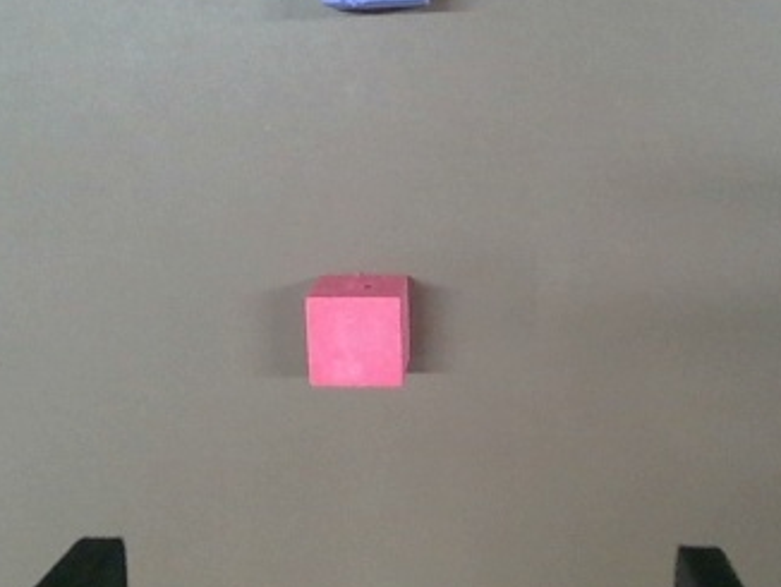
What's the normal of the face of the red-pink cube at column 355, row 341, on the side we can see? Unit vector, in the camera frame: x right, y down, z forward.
(-0.13, 0.25, -0.96)
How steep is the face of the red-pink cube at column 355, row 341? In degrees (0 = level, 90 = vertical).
2 degrees
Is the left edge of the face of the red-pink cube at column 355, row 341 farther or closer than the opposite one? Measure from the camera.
farther
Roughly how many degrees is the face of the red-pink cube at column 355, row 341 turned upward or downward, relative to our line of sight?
down by 17 degrees
